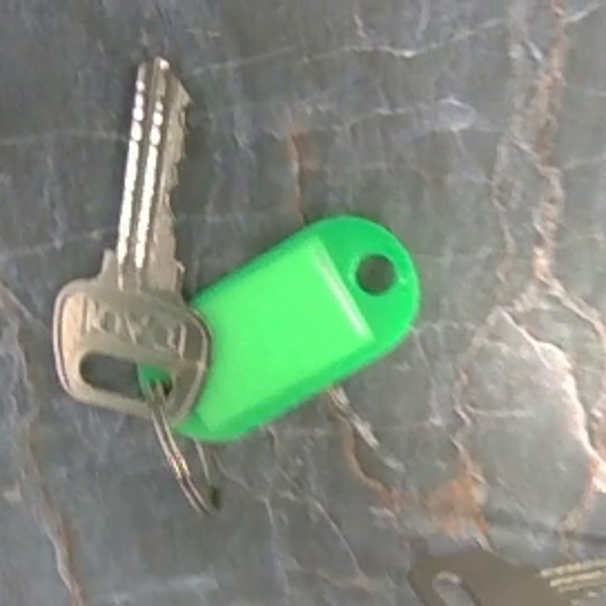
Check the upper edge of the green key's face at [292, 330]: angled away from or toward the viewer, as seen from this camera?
toward the viewer
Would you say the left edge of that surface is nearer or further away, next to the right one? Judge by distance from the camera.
further away
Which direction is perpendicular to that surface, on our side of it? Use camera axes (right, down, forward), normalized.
(-0.14, 0.16, -0.98)
